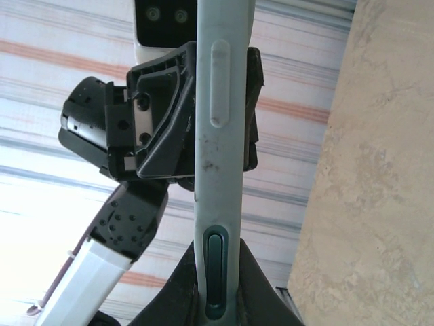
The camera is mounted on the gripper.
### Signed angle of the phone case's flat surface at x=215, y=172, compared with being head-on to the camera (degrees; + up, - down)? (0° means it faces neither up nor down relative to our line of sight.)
-8

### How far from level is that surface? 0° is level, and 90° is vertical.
86 deg

